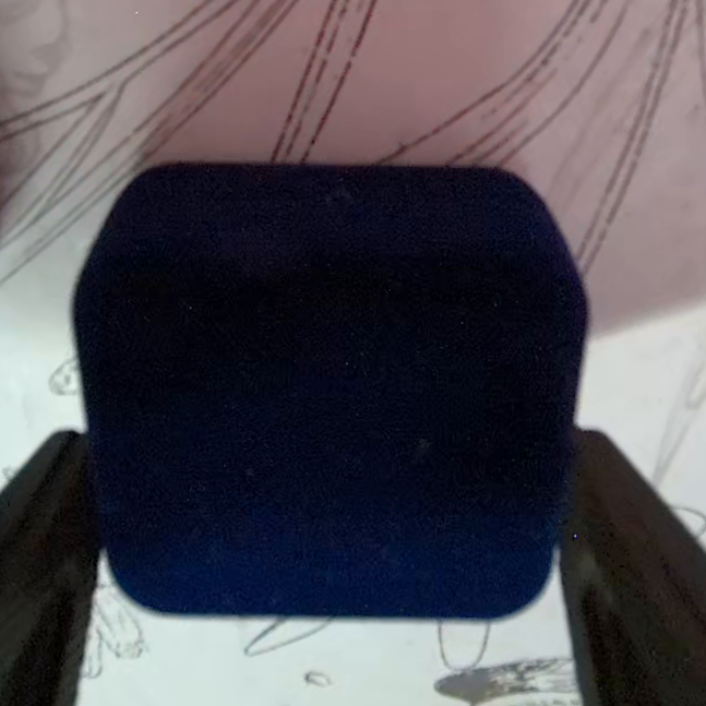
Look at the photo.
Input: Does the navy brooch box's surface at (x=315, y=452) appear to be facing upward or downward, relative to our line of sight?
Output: downward
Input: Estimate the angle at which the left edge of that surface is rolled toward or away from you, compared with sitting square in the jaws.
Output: 1° away from me
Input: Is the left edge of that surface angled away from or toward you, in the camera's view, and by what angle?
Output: 3° away from me
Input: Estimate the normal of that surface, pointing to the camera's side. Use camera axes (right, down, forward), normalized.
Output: (0.00, 0.62, -0.79)
